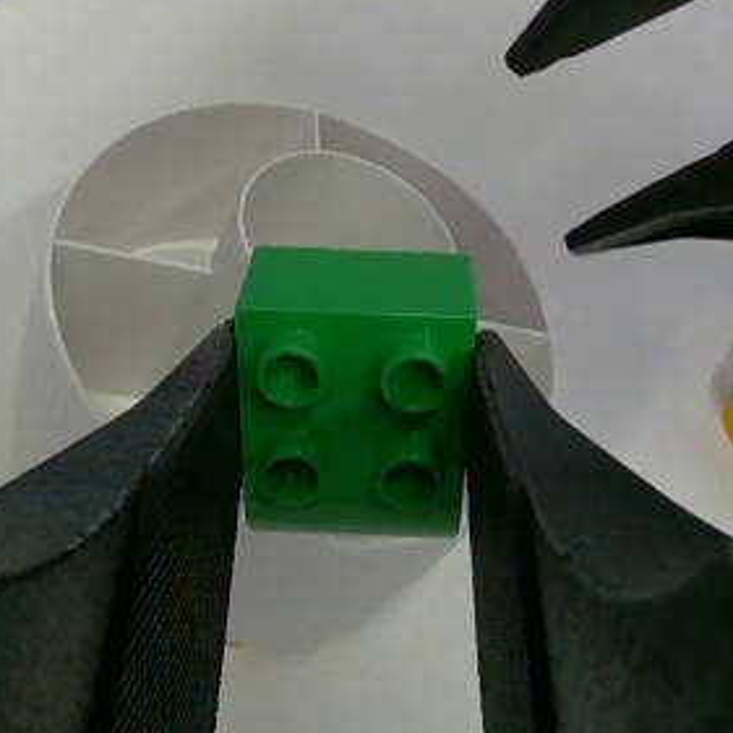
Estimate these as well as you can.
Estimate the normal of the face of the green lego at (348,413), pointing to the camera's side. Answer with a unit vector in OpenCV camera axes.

(-0.05, 0.43, -0.90)

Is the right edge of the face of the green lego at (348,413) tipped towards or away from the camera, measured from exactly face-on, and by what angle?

4 deg towards the camera

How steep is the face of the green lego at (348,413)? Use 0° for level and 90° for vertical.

64 deg

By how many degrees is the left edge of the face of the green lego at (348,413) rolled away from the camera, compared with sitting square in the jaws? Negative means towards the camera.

1

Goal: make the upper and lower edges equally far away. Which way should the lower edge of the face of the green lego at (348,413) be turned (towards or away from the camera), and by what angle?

Turn it 28 deg towards the camera

